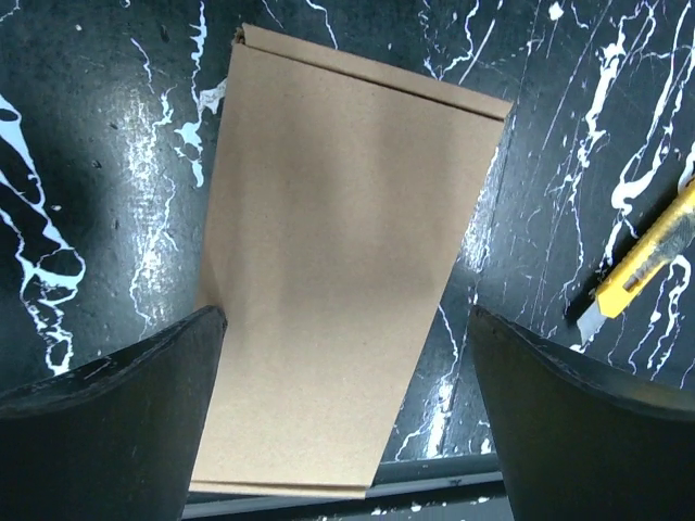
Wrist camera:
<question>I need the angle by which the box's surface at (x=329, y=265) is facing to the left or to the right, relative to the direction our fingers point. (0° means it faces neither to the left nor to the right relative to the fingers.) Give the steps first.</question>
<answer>Normal (right, down, forward): (0.17, 0.38, -0.91)
Fingers: (0.00, -0.76, 0.65)
Result: Right by 11°</answer>
